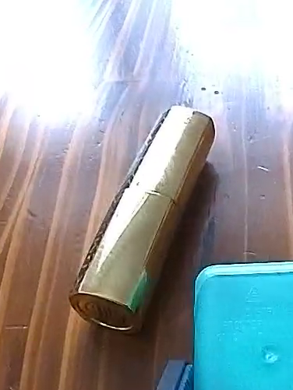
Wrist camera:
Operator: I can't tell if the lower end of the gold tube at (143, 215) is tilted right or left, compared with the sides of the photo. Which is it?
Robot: Left.
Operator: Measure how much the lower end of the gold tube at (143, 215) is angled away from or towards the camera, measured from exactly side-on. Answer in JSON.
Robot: {"direction": "towards", "degrees": 36}
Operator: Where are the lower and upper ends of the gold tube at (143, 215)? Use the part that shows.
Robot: (98, 324) and (194, 109)
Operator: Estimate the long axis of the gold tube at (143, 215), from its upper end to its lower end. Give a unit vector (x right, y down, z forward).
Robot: x=-0.34, y=0.73, z=-0.59
